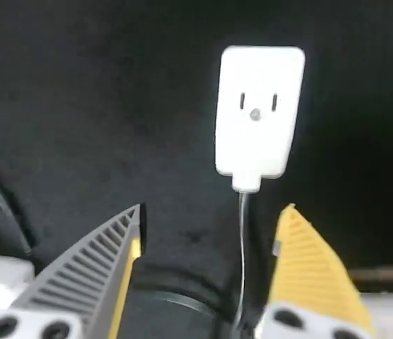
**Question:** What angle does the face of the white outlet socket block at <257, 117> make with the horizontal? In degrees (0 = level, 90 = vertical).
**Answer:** 3°

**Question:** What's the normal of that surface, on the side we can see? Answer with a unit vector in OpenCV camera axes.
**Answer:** [-0.12, 0.24, -0.96]

